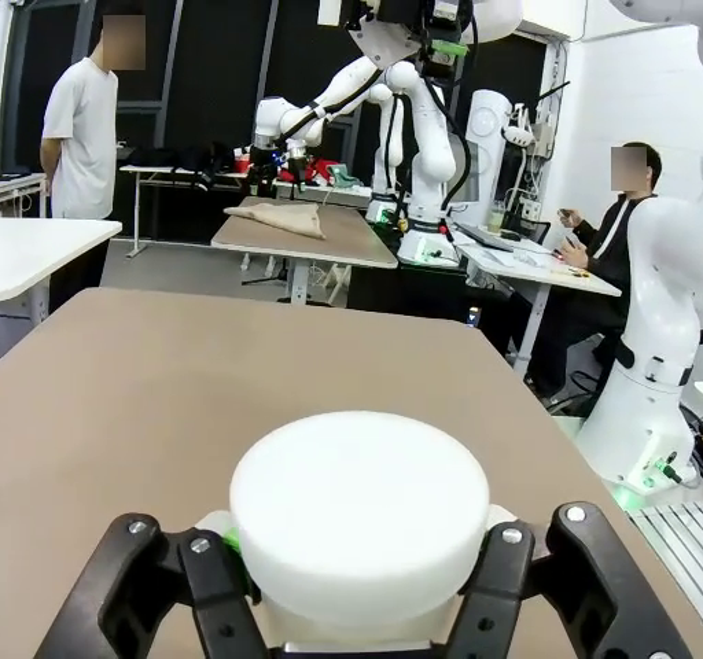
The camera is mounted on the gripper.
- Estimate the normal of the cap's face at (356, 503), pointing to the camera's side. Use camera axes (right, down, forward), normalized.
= x=-0.02, y=-0.89, z=-0.46
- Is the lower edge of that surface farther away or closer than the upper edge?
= Closer
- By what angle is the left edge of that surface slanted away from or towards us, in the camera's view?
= 1° away from us
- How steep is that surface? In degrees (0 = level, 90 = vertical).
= 11°
